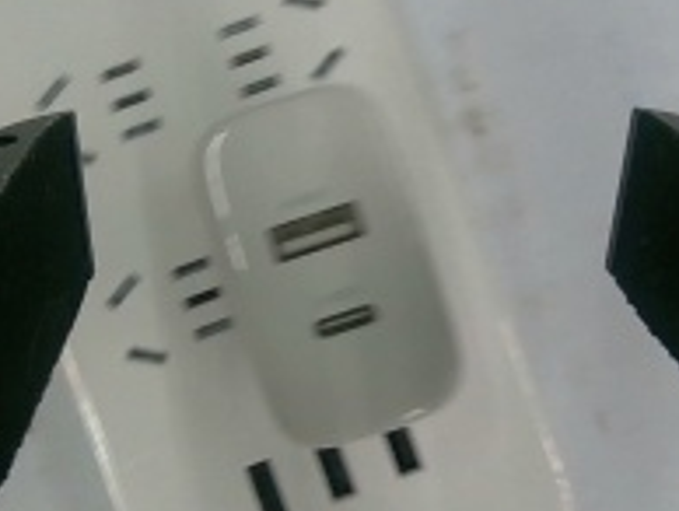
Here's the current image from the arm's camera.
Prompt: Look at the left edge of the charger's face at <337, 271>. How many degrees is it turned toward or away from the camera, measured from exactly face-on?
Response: 4 deg toward.

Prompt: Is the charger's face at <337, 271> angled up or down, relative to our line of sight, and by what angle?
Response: 3 deg down.

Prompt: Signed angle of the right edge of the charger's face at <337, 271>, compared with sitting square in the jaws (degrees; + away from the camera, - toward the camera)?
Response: 0

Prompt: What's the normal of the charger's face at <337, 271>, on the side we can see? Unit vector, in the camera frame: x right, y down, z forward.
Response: [0.07, 0.03, -1.00]

